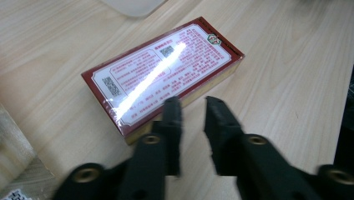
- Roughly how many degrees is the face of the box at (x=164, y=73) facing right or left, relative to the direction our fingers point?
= 10 degrees right
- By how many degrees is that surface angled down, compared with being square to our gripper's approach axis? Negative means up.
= -43
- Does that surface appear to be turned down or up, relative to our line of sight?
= Up
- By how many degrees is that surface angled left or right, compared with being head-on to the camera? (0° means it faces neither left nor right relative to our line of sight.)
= 4 degrees right
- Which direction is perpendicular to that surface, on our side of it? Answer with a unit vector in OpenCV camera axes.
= x=0.13, y=-0.43, z=-0.90
